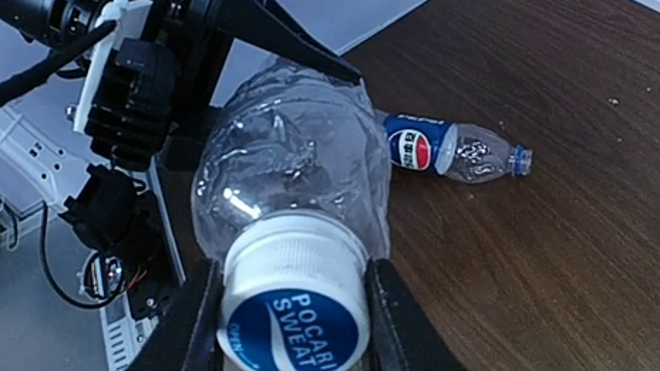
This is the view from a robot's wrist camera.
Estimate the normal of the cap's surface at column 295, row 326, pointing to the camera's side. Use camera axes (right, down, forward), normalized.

(0.02, 0.34, -0.94)

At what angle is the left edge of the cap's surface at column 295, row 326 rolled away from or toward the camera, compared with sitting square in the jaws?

3 degrees away.

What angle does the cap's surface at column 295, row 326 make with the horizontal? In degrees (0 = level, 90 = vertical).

58 degrees.

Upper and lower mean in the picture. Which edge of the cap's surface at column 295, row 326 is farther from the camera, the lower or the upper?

Lower.

